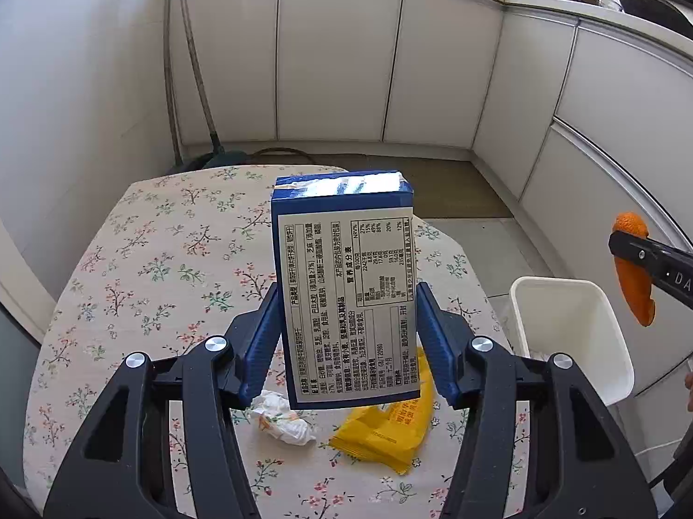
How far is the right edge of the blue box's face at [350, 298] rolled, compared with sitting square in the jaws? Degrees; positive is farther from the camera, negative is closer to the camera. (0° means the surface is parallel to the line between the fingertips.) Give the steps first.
Normal (right, down, forward): (0.06, 0.06, -1.00)
Line between the fingertips: (1.00, 0.01, 0.00)
Result: 3
